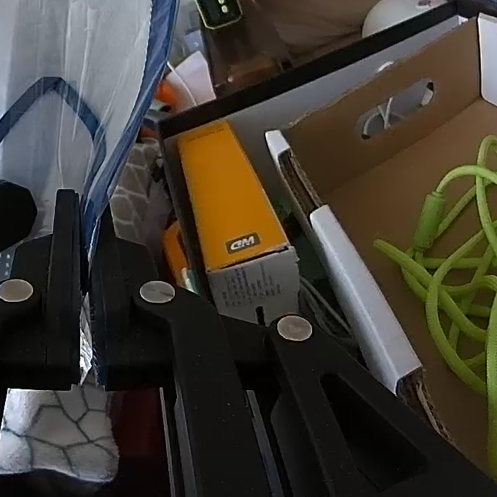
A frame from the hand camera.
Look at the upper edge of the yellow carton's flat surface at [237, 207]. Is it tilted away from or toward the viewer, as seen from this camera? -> away
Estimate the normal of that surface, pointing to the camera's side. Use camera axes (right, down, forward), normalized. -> [-0.18, -0.73, -0.66]
